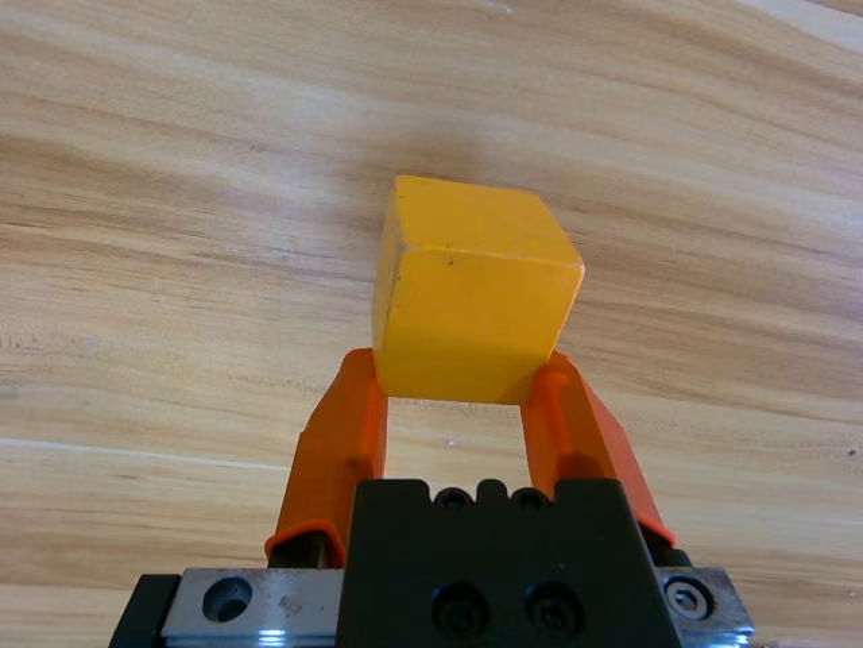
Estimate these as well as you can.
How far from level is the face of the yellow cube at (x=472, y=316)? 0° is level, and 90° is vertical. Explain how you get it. Normal (right, down, forward): (0.05, 0.60, -0.80)
Up: (0.09, 0.43, -0.90)
Result: 11 degrees.
